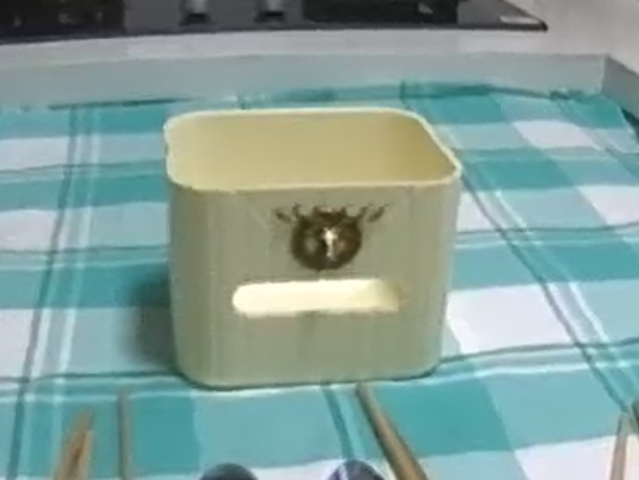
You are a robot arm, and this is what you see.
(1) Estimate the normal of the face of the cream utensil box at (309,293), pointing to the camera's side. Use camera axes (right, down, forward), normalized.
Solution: [0.16, 0.43, -0.89]
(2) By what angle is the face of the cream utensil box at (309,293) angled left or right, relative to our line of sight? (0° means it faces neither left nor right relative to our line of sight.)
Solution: Right by 10 degrees
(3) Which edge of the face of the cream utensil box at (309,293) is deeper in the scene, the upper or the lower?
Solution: The lower edge
